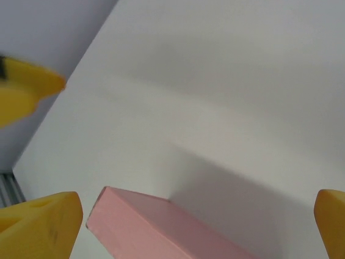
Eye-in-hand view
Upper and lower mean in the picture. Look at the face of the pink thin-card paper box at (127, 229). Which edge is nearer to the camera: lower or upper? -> lower
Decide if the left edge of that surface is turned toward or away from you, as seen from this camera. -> away
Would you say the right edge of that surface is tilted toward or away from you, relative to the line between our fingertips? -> toward
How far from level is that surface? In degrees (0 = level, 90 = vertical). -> 2°
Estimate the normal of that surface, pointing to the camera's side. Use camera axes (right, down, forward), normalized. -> [-0.59, -0.38, -0.72]
